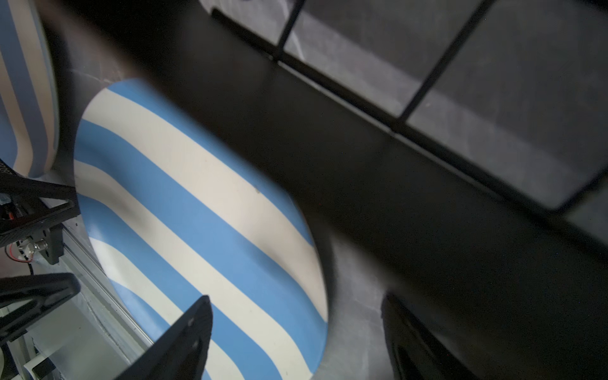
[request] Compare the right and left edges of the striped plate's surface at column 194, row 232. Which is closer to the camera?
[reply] The right edge.
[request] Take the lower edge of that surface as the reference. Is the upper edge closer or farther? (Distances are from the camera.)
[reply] Closer.
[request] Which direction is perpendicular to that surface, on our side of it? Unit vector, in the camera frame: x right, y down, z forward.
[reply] [-0.34, 0.31, -0.89]
